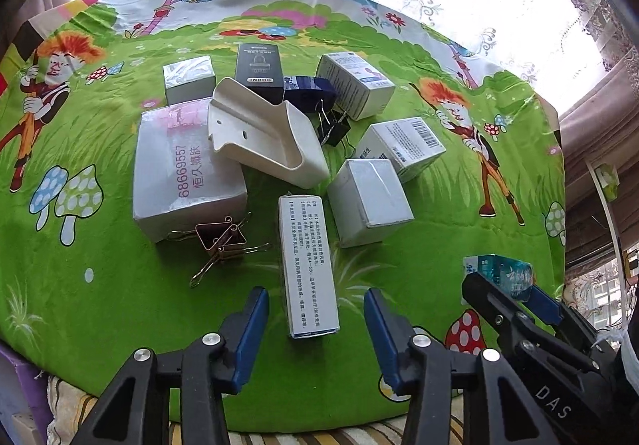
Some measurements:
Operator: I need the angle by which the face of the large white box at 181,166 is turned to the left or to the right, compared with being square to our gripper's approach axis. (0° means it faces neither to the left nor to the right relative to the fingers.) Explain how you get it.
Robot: Normal (right, down, forward): [0.26, -0.37, -0.89]
Fingers: [-0.03, -0.25, 0.97]
Result: 17° right.
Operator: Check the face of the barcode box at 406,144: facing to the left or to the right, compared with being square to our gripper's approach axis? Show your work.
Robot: Normal (right, down, forward): [0.31, -0.39, -0.87]
Fingers: [-0.03, -0.25, 0.97]
Result: Right.
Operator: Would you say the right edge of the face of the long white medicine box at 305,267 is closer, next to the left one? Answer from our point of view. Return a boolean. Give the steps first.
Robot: Normal (right, down, forward): [0.25, -0.39, -0.89]
Result: False
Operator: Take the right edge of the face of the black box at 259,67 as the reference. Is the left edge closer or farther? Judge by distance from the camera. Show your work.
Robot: Normal (right, down, forward): [0.26, -0.41, -0.88]
Result: Closer.
